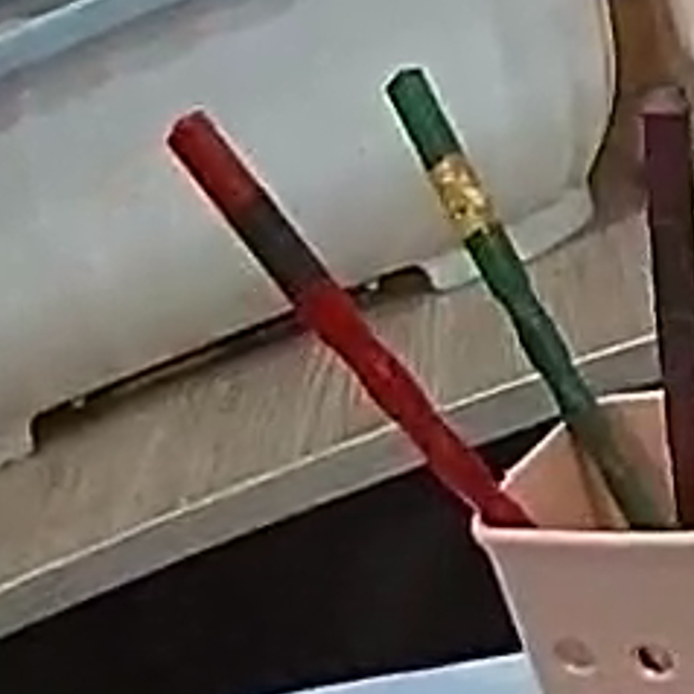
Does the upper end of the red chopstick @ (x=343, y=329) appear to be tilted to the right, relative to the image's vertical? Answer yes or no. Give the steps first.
Ends: upper (x=178, y=118); lower (x=518, y=537)
Result: no

